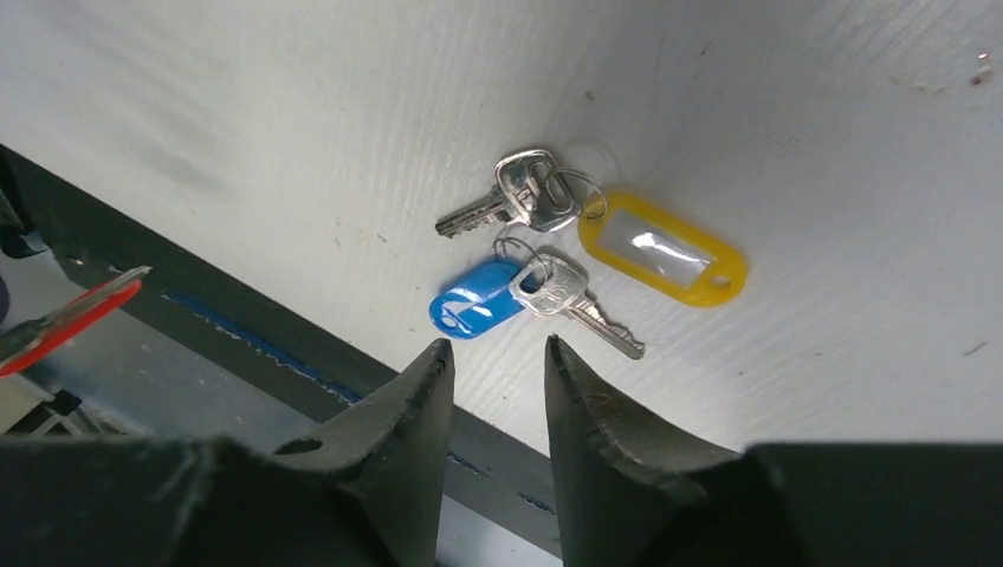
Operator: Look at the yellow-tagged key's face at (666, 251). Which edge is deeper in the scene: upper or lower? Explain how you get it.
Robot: Normal (right, down, forward): (-0.31, 0.62, -0.72)
Result: the lower edge
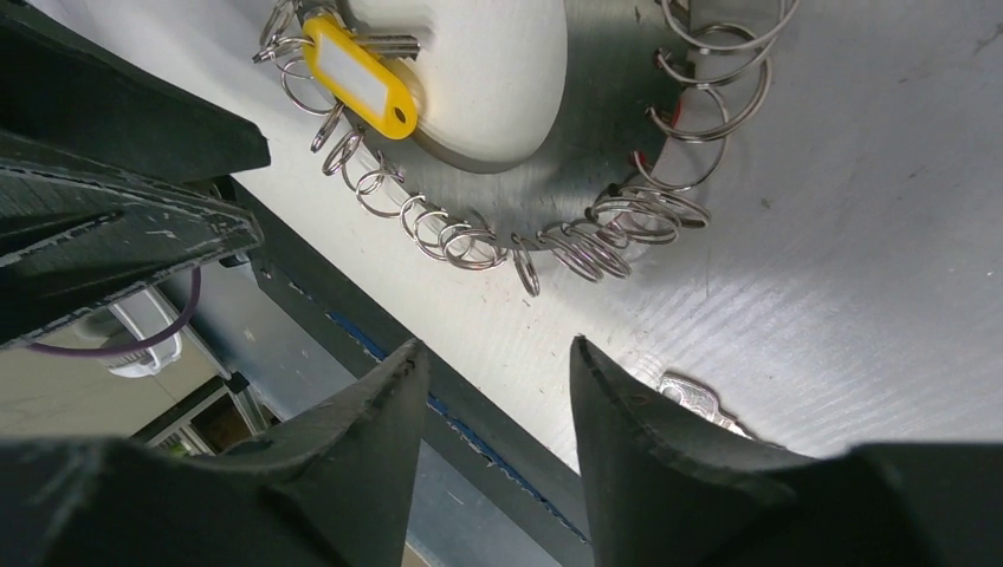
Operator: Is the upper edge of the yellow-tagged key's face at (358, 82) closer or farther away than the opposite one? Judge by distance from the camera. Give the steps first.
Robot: Normal (right, down, forward): (-0.55, 0.56, -0.62)
Result: closer
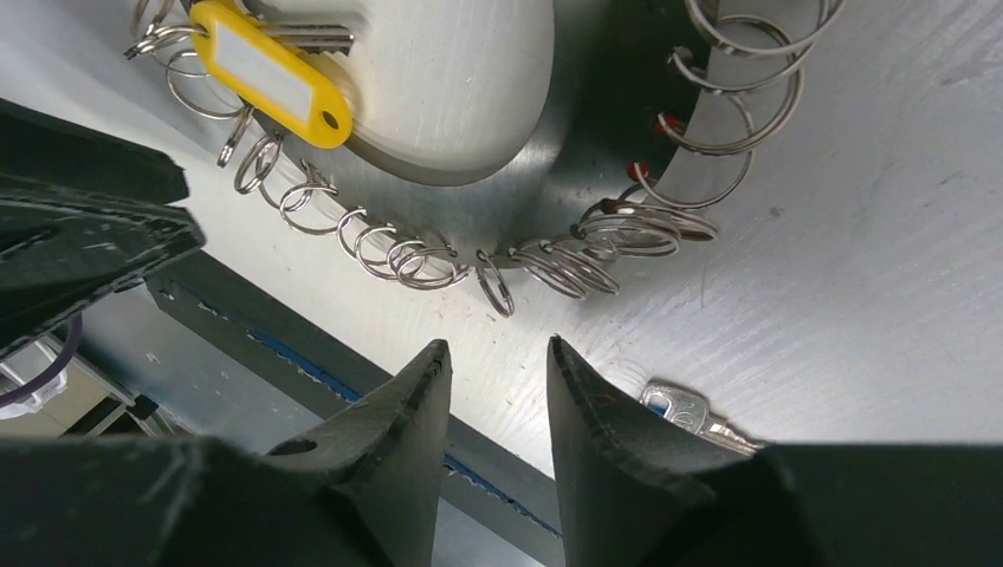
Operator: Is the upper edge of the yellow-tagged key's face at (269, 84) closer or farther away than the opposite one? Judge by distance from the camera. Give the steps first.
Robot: Normal (right, down, forward): (-0.38, 0.66, -0.65)
Result: closer
